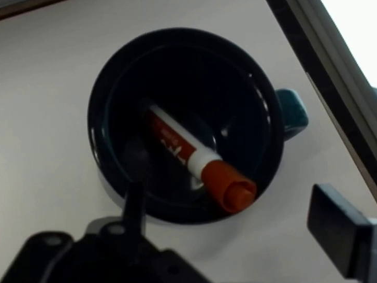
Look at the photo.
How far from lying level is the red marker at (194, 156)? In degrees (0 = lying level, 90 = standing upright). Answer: 47°
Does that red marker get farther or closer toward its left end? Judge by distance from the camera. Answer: farther
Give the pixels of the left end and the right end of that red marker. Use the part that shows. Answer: (142, 106) and (247, 207)
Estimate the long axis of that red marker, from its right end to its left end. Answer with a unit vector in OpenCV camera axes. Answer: x=-0.46, y=-0.42, z=0.78
